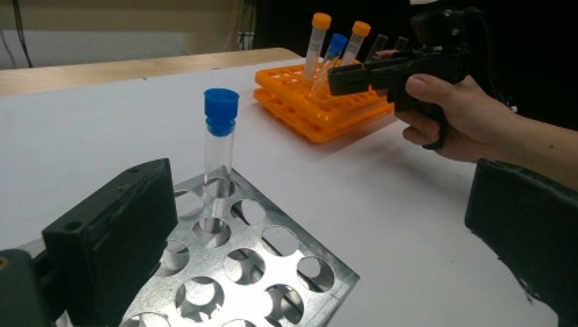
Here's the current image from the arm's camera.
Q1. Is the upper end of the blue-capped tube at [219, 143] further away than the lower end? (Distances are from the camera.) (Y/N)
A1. N

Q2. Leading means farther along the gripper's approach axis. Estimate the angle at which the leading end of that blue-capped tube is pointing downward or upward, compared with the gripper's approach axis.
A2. 64 degrees down.

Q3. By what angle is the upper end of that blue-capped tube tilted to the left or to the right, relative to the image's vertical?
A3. 1 degree right.

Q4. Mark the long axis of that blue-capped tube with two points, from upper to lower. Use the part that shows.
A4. [220, 88] and [218, 196]

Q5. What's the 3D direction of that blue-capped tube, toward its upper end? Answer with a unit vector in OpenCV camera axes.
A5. (0.17, -0.71, -0.68)

